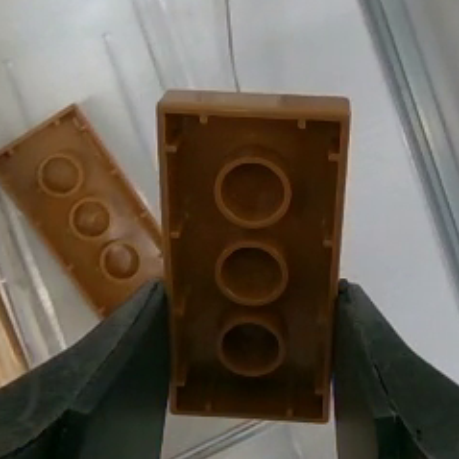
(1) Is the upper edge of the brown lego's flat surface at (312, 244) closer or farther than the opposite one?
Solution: closer
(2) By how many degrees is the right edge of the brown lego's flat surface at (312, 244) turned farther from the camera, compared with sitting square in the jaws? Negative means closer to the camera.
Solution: -3
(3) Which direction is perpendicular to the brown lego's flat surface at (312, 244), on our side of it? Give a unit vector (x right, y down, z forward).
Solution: (-0.12, 0.48, -0.87)
